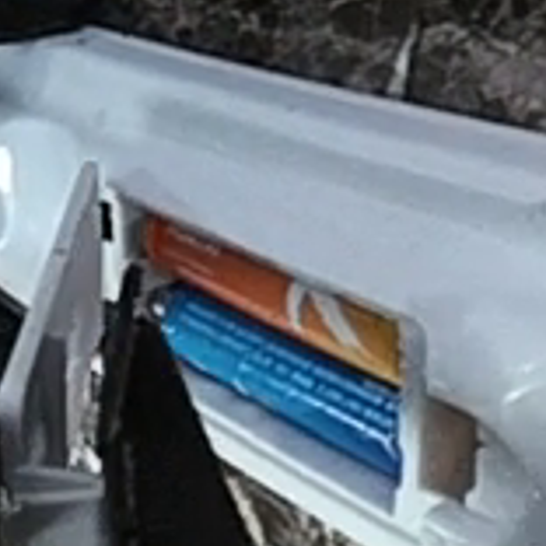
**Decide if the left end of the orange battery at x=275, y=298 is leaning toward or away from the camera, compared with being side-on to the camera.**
away

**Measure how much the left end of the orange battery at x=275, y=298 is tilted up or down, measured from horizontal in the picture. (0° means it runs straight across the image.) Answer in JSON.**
{"direction": "up", "degrees": 25}

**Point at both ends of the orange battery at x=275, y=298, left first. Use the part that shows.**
x=142, y=234 and x=411, y=359

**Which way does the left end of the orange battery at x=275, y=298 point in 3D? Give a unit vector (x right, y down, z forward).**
(-0.67, -0.31, 0.68)

